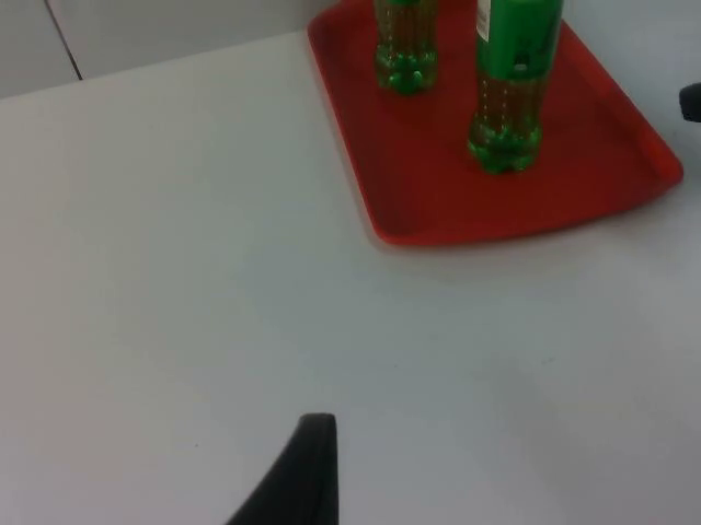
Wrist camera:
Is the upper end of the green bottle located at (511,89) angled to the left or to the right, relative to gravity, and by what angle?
left by 1°
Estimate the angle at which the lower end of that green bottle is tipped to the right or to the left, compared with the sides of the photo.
left by 7°
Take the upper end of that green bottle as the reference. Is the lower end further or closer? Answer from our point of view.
further
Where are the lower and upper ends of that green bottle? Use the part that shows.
(501,172) and (521,0)
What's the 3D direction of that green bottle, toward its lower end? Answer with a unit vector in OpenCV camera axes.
[0.11, 0.56, 0.82]
